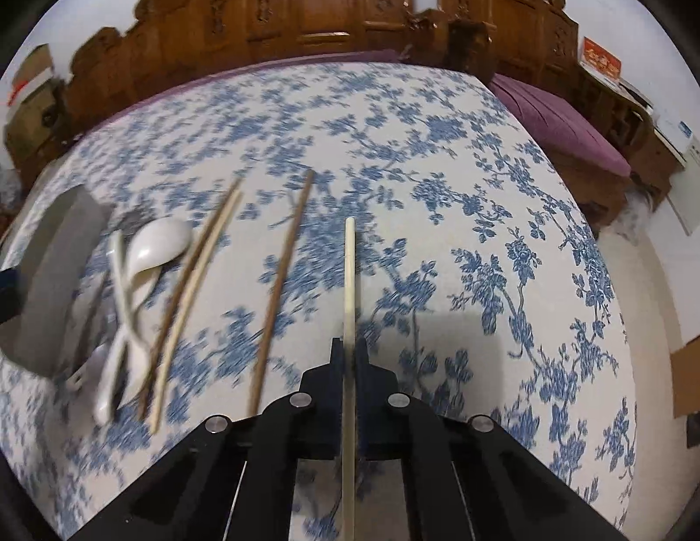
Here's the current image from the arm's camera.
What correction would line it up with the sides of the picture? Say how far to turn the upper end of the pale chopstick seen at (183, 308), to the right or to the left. Turn it 20 deg to the left
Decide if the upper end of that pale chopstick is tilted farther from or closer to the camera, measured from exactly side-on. Farther from the camera
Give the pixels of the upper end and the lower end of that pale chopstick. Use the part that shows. (238, 190) and (151, 433)
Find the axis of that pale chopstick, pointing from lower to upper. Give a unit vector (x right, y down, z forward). x=0.14, y=-0.85, z=0.51
